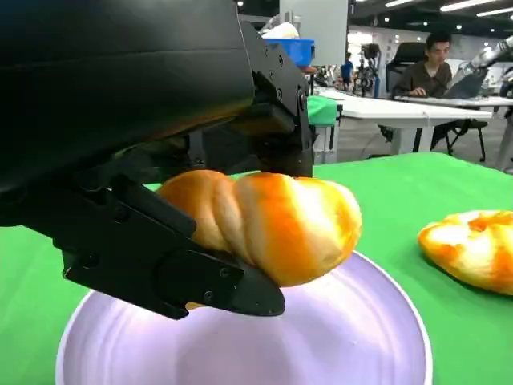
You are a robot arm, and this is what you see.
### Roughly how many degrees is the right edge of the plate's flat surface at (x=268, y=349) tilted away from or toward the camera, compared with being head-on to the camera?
1° away from the camera

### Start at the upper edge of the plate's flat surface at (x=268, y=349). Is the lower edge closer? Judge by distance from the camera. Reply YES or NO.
YES

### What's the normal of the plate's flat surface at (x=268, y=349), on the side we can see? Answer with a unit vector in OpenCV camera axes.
(0.00, -0.95, -0.33)

